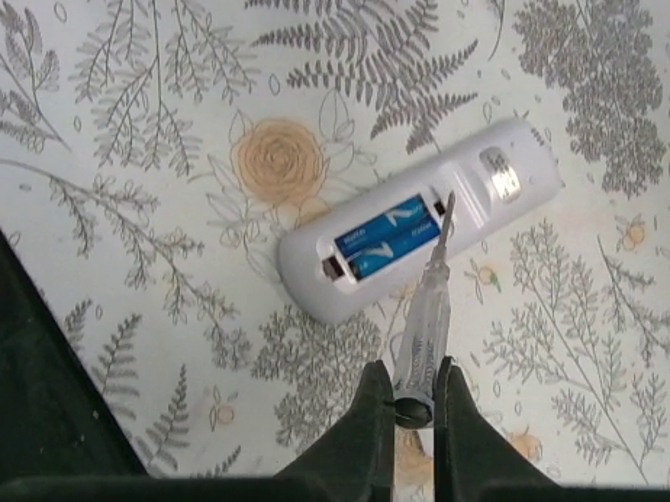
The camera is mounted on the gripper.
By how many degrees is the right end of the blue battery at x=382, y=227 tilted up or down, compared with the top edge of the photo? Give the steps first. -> Ends: right x=425, y=204; left x=339, y=249
Result: up by 28 degrees
